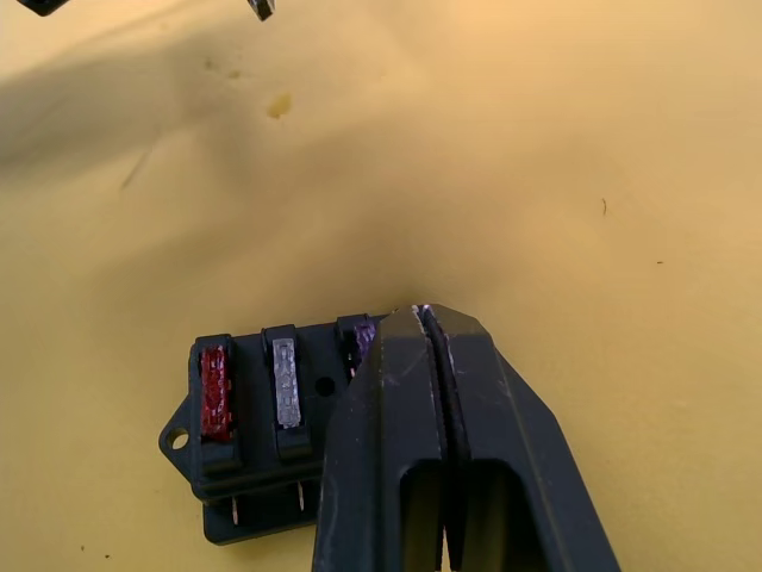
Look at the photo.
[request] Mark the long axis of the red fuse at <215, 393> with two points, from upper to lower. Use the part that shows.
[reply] <214, 346> and <217, 442>
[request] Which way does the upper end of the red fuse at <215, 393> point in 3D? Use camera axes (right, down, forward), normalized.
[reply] x=-0.24, y=-0.74, z=0.63
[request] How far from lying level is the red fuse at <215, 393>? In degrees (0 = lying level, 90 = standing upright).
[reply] 9°
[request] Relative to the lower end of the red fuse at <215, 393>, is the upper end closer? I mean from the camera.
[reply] No
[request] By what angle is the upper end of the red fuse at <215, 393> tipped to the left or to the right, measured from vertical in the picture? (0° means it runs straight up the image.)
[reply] Left by 2°
